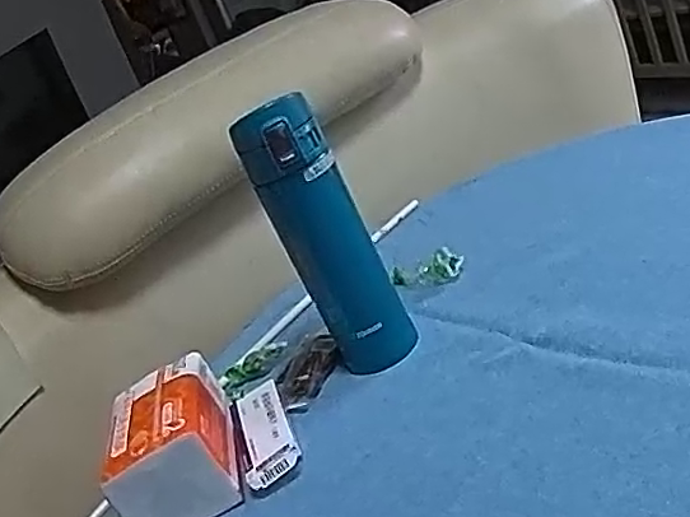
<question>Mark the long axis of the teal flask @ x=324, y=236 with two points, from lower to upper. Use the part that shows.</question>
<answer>x=392, y=366 and x=261, y=105</answer>
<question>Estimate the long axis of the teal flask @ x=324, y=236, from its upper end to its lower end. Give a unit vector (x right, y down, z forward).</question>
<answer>(0.43, 0.83, 0.37)</answer>
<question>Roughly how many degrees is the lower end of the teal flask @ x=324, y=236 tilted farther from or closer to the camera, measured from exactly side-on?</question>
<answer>20° farther</answer>
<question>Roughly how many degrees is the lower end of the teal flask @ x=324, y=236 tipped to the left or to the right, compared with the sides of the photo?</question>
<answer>26° right</answer>
